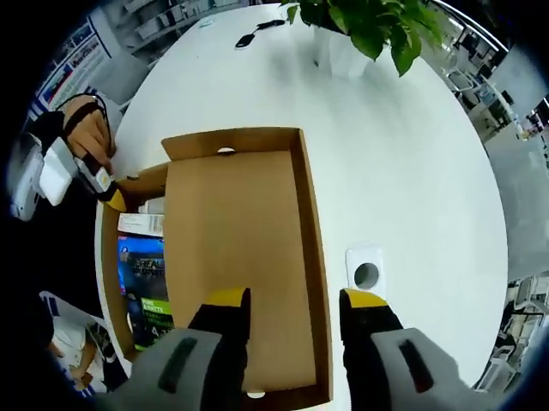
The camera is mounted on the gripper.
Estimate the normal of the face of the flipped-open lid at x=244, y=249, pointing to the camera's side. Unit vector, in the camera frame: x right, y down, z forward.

[0.08, -0.25, -0.96]

